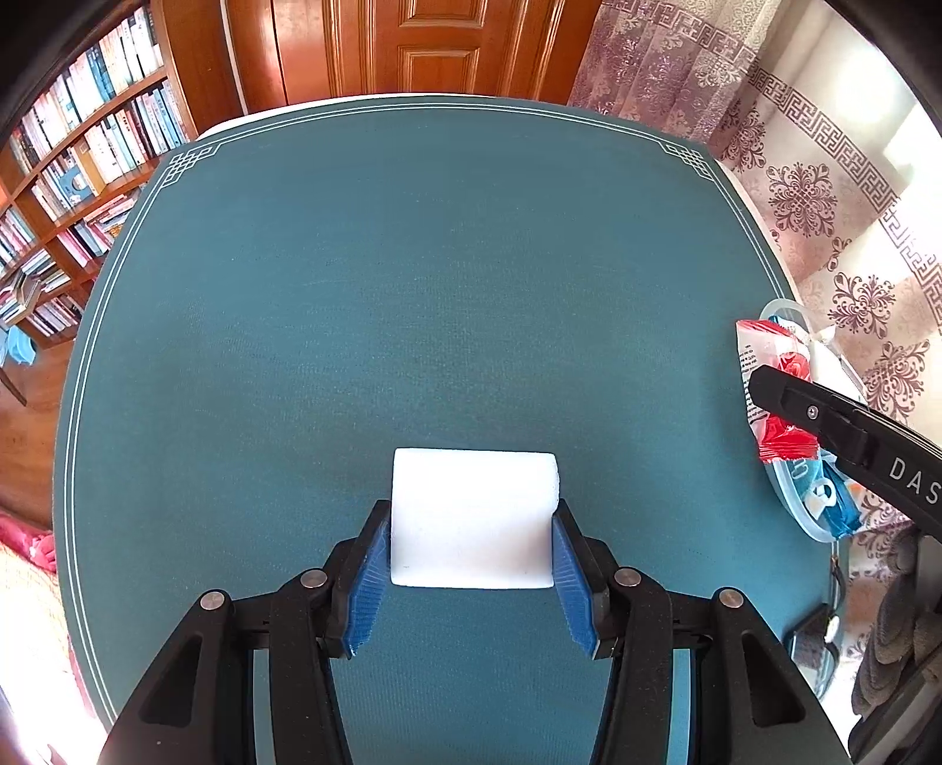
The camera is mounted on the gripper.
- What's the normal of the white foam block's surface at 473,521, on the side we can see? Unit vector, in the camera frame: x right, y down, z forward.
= (0.12, -0.30, -0.95)
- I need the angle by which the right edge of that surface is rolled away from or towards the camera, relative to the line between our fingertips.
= Away by 7°
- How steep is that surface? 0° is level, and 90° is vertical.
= 3°
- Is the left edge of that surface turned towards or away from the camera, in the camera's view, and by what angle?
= Towards by 7°
